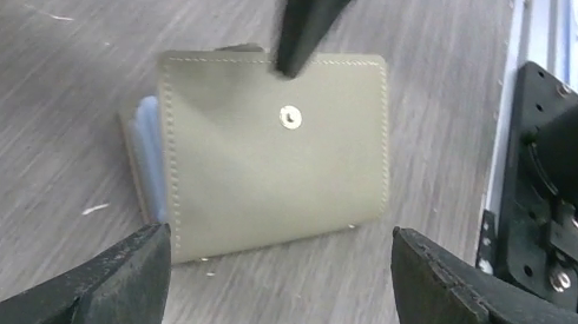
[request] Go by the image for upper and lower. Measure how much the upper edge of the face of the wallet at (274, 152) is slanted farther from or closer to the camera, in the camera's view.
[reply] 6° closer to the camera
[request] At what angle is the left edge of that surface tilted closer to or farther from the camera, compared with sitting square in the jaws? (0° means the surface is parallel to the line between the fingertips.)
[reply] 30° closer to the camera
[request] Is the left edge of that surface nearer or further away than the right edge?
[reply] nearer
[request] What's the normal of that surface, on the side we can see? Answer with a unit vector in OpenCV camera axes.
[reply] [0.49, 0.11, -0.86]
